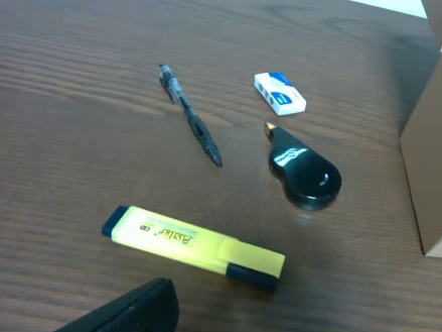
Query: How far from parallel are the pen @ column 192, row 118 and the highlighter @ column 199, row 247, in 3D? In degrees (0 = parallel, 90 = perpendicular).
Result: 42 degrees
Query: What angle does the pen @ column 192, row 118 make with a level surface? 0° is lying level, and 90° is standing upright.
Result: 1 degree
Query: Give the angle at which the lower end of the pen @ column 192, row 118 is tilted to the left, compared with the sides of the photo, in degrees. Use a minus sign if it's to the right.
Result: -31
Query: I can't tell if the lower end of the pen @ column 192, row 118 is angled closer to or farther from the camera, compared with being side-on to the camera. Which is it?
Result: closer to the camera
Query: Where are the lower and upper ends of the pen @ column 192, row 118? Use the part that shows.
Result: column 221, row 166 and column 160, row 65
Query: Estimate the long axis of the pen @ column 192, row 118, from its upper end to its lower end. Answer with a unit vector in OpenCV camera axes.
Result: x=0.40, y=0.68, z=-0.61
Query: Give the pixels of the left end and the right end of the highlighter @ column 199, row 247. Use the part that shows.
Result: column 107, row 218 and column 280, row 273
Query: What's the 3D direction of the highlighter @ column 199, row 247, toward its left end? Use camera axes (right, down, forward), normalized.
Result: x=-0.91, y=-0.29, z=0.30
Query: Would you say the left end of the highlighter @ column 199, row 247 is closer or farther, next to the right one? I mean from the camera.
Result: farther
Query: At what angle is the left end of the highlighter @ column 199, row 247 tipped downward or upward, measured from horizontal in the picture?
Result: upward by 17 degrees
